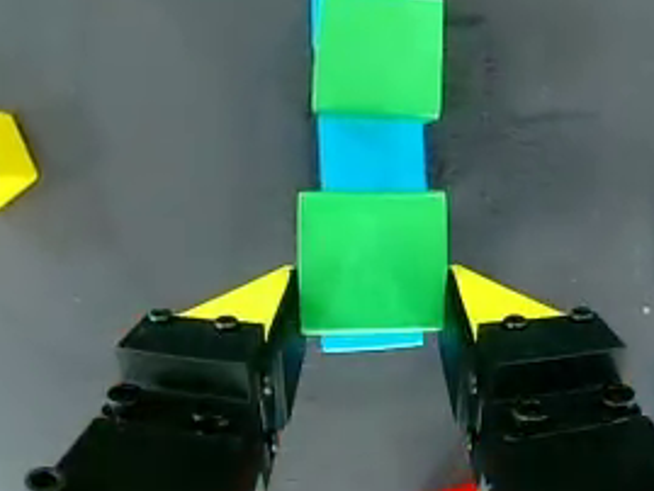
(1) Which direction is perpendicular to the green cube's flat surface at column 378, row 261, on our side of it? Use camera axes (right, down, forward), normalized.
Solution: x=-0.04, y=0.06, z=-1.00
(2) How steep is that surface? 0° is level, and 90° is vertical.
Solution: 5 degrees
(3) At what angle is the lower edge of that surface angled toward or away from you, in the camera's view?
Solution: Away from me by 5 degrees
